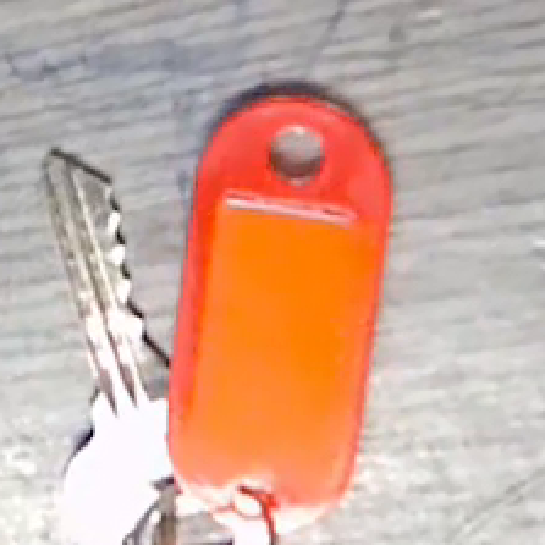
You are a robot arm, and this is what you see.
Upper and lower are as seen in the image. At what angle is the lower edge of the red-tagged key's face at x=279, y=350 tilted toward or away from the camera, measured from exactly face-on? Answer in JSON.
{"direction": "away", "degrees": 25}
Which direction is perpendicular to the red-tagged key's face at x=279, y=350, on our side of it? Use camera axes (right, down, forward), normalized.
(-0.11, 0.39, -0.92)
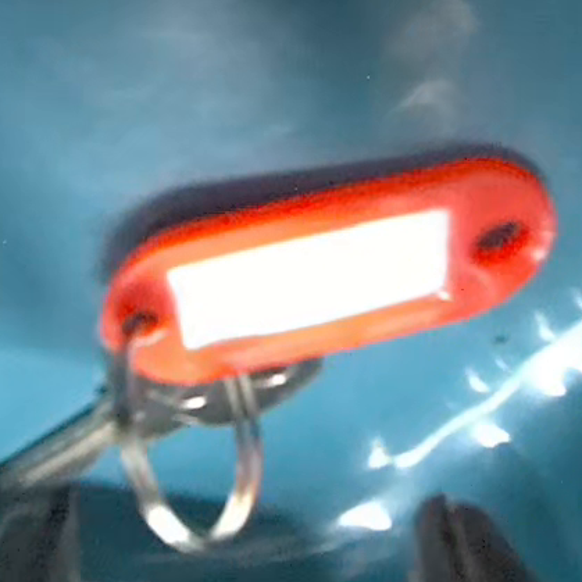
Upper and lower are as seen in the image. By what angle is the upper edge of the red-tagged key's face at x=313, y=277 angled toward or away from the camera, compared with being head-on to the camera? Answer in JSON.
{"direction": "toward", "degrees": 49}
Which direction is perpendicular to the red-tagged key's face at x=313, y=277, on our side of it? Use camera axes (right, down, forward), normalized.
(0.20, 0.75, -0.63)
